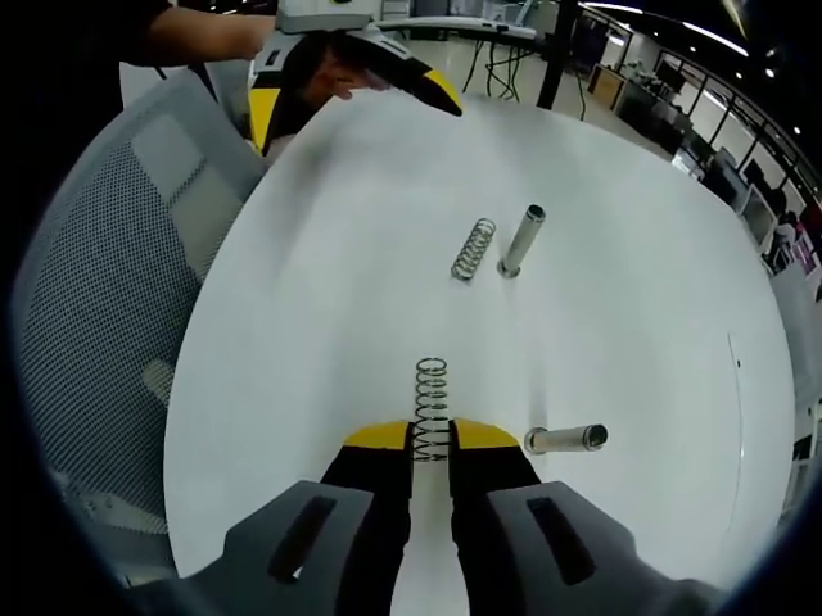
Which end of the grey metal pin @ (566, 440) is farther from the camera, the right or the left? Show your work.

Ends: right (608, 435); left (524, 442)
Axis, left to right (right, down, forward): (0.03, -0.45, -0.89)
Result: Left.

